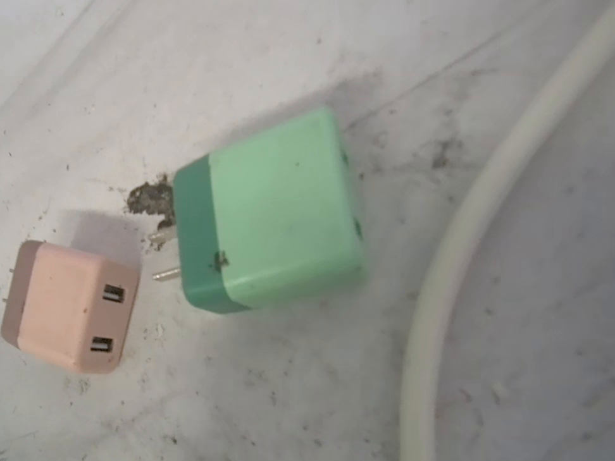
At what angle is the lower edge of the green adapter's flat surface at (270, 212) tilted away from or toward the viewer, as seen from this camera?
18 degrees toward
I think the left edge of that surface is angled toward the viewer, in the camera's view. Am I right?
no
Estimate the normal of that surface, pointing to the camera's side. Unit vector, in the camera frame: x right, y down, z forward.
x=-0.24, y=-0.27, z=-0.93
